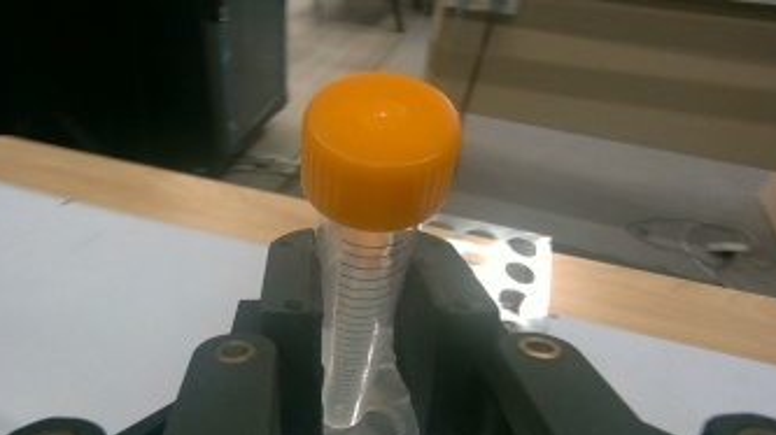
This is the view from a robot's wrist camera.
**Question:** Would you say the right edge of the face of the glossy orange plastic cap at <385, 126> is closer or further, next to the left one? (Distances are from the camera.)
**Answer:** Further

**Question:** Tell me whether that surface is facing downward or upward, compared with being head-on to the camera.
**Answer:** Upward

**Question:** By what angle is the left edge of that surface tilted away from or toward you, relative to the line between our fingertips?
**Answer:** 2° toward me

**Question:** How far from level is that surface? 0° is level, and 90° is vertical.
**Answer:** 19°

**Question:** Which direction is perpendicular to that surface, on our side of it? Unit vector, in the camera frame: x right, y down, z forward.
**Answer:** x=0.14, y=-0.58, z=-0.80

